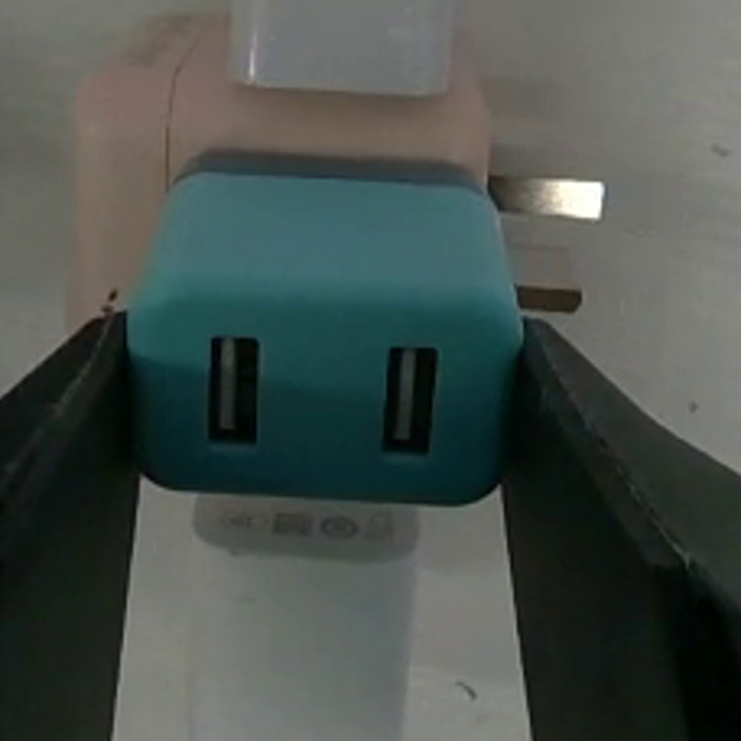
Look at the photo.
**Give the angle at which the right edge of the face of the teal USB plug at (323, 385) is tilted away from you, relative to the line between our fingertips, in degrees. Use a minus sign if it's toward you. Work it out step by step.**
Normal (right, down, forward): [0.01, 0.43, -0.90]
Line between the fingertips: [1.00, 0.00, 0.03]
Result: -1

